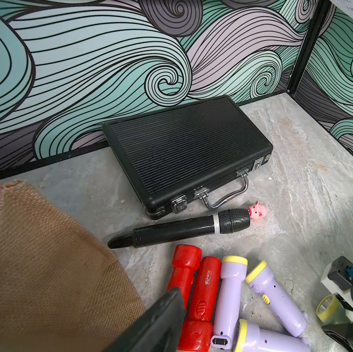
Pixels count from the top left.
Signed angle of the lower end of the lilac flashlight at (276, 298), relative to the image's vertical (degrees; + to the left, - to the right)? -36
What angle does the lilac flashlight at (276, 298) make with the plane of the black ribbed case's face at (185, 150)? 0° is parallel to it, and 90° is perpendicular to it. 7°.
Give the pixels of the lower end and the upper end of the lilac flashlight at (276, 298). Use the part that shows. (302, 333) and (254, 268)
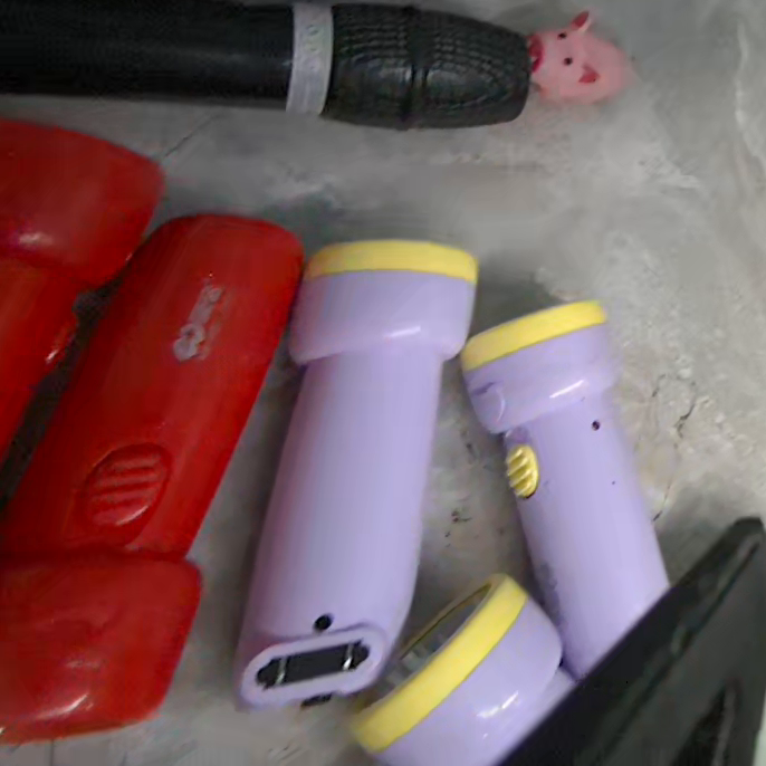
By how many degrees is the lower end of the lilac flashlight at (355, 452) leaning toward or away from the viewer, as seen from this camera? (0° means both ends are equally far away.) 5° toward the viewer.
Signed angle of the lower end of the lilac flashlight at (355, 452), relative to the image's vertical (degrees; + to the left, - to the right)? 11
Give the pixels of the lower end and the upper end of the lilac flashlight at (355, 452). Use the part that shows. (308, 702) and (395, 240)
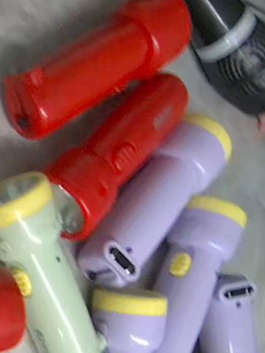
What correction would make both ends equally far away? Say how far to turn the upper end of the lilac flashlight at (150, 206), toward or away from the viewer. Turn it 29° toward the viewer.
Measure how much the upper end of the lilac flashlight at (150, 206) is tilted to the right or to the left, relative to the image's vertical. 36° to the right.
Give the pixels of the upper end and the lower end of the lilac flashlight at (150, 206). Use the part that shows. (212, 120) and (95, 282)
